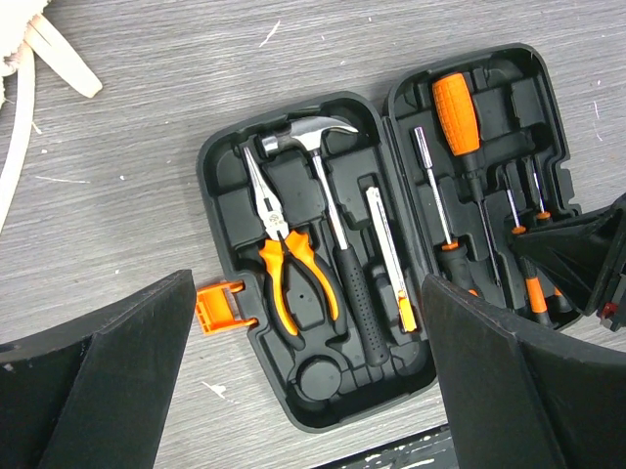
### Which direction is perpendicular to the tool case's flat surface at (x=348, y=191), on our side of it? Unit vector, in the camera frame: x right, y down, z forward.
[0.20, 0.13, -0.97]

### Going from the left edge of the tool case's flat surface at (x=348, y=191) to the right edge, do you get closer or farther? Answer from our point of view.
Farther.

